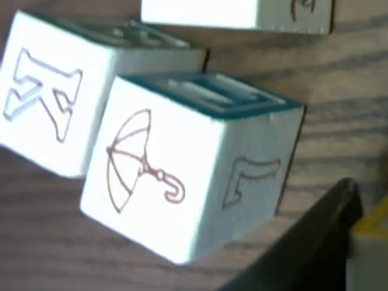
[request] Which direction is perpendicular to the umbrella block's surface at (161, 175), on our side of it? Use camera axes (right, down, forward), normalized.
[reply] (-0.68, 0.15, -0.72)
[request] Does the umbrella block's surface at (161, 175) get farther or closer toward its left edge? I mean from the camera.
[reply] Farther
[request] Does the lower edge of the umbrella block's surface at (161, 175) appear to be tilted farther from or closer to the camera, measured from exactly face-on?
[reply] Farther
